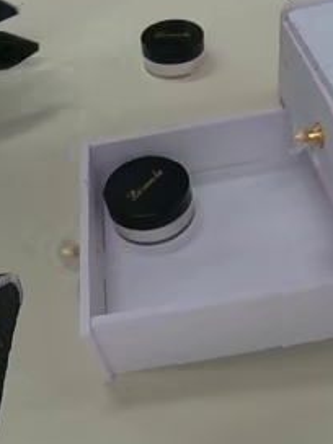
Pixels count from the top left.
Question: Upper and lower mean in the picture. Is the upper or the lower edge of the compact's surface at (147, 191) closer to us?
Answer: Lower.

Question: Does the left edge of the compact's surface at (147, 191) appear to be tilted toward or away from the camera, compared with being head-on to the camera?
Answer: Away.

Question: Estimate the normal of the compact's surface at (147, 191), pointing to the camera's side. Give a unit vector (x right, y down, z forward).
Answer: [-0.11, -0.59, -0.80]

